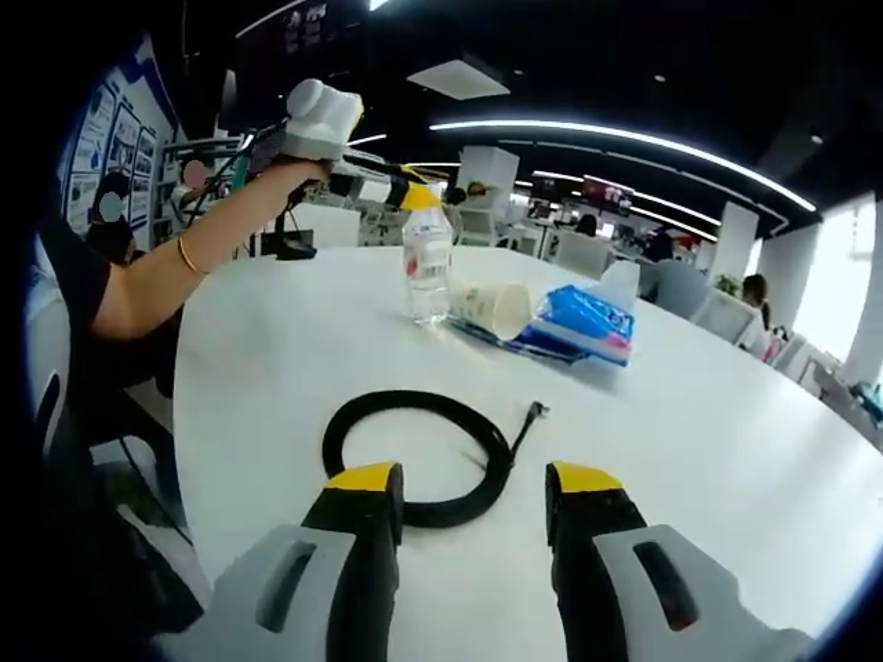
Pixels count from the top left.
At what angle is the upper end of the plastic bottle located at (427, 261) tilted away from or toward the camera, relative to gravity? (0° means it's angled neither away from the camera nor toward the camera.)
5 degrees toward
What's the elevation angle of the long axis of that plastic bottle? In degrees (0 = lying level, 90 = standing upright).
78 degrees
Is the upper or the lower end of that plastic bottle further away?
Lower
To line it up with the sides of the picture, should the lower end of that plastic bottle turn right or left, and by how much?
Turn it 3 degrees left
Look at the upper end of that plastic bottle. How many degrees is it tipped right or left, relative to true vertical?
11 degrees left
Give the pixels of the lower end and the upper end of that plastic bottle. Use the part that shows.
(431, 323) and (424, 199)
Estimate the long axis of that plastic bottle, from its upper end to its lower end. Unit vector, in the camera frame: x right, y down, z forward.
[0.05, 0.86, 0.50]
